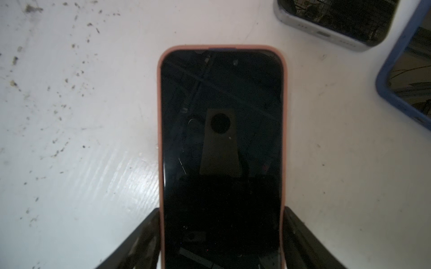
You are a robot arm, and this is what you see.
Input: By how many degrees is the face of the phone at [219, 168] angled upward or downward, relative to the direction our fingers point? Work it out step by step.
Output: Normal (right, down, forward): [-0.02, 0.05, -1.00]
Fingers: [0.02, -0.47, 0.88]
Result: 25 degrees up
